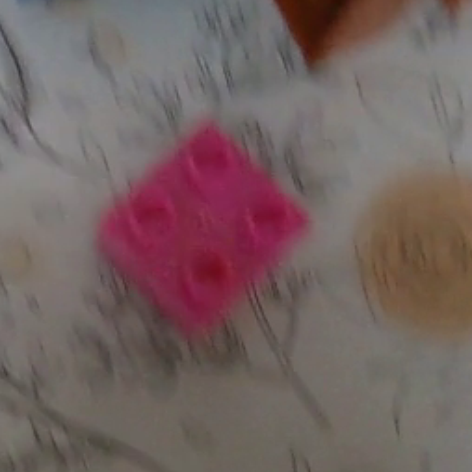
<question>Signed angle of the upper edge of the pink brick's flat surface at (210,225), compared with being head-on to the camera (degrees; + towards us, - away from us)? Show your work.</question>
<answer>Normal (right, down, forward): (0.15, -0.28, -0.95)
Result: -17</answer>
